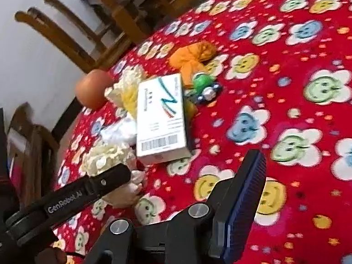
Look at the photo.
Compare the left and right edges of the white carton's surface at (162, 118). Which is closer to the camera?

right

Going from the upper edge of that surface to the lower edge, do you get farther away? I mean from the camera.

no

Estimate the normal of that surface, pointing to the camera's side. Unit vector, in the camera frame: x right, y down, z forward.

(-0.33, -0.51, -0.79)

